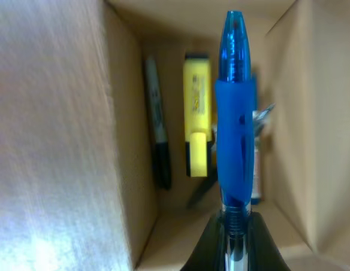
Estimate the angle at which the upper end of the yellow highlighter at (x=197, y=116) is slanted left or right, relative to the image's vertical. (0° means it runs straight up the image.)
1° left
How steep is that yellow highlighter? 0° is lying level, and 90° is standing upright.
2°
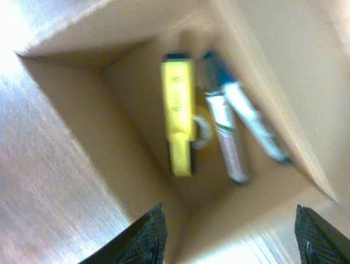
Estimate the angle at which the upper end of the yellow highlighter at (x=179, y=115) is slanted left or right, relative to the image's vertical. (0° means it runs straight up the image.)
2° left
